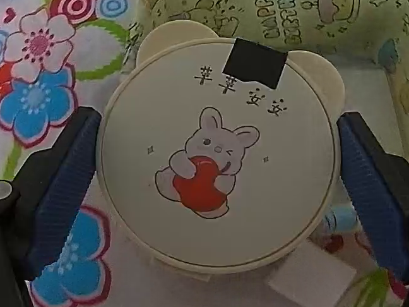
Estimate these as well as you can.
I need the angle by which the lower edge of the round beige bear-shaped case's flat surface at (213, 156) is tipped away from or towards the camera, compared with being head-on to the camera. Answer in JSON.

{"direction": "towards", "degrees": 6}

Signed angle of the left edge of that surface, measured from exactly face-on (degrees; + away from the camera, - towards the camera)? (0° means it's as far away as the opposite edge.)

0

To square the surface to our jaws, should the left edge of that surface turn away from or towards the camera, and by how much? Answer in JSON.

{"turn": "towards", "degrees": 1}

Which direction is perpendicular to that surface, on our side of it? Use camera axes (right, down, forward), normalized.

x=-0.02, y=-0.12, z=-0.99

